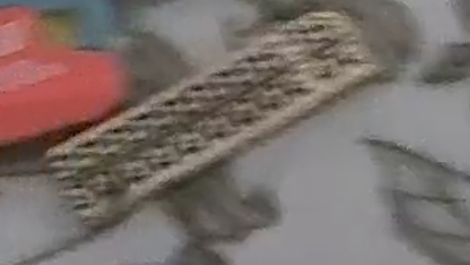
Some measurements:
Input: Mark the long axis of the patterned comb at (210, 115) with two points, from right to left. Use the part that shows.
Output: (358, 26) and (60, 199)
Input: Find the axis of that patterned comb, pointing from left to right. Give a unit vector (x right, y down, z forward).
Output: [0.85, -0.52, 0.05]
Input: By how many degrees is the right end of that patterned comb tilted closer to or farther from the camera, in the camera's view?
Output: farther from the camera by 2 deg
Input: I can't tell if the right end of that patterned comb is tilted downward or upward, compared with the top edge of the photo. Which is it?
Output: upward
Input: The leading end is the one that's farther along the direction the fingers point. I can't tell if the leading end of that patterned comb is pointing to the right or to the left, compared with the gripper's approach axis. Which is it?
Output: to the right
